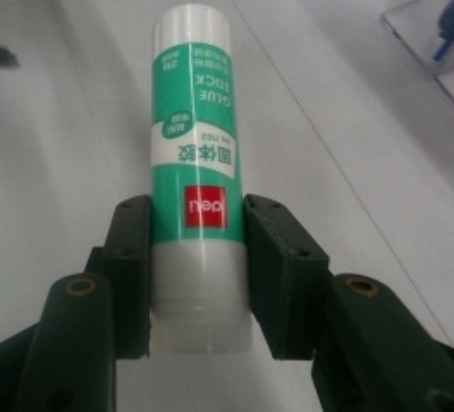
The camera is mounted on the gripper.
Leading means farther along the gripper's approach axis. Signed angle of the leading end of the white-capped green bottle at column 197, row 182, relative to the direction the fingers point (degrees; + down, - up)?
-61
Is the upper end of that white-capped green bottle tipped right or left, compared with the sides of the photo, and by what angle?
left by 3°
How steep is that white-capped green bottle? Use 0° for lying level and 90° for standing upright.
9°
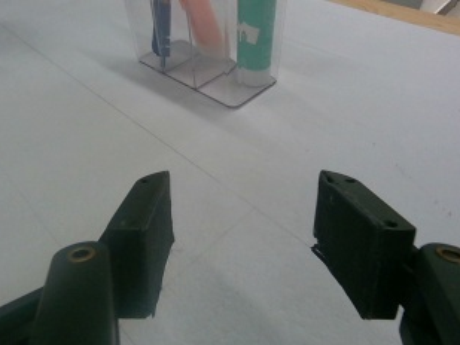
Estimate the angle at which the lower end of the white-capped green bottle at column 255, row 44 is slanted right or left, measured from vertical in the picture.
left by 2°
